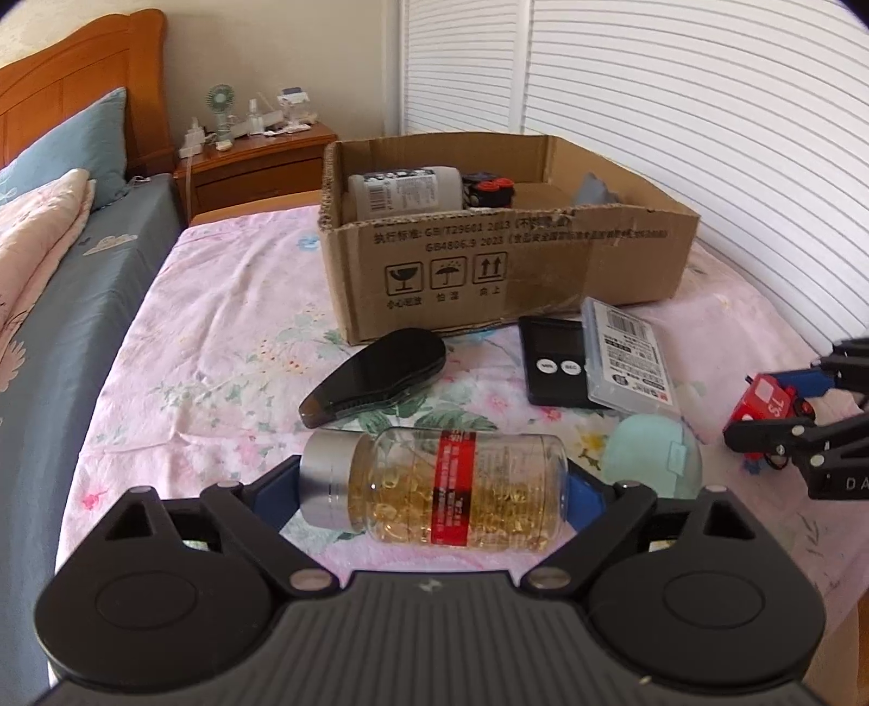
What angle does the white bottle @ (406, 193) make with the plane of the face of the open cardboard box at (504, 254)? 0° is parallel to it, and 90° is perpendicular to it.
8 degrees.

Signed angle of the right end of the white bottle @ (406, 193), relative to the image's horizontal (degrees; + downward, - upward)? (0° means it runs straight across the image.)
-6

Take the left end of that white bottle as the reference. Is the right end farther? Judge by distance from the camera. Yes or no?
Yes.

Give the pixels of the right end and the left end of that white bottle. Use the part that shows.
(463, 188) and (349, 200)

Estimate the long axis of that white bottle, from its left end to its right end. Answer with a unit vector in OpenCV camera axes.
(0.93, -0.21, 0.31)

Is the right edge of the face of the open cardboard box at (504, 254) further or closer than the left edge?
Further.

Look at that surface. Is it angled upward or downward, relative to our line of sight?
Down.

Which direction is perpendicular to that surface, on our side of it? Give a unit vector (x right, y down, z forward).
(0.23, 0.65, -0.72)

